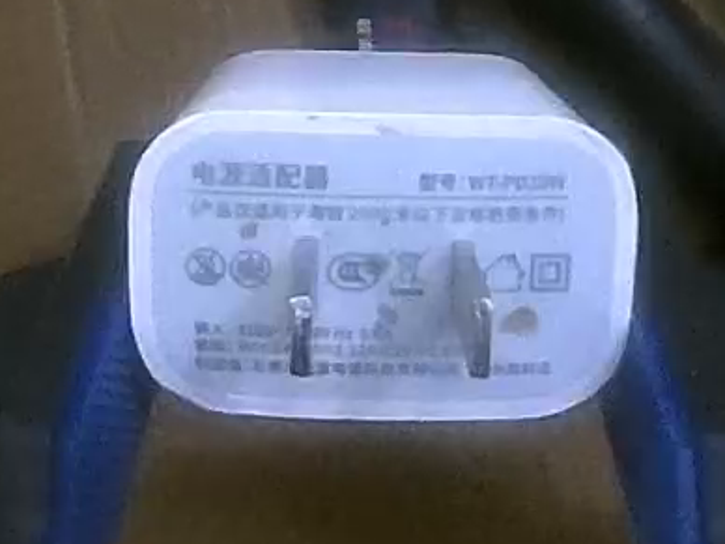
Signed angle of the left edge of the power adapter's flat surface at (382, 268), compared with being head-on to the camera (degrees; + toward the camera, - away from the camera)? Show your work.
Normal (right, down, forward): (0.05, 0.13, -0.99)
Result: 4
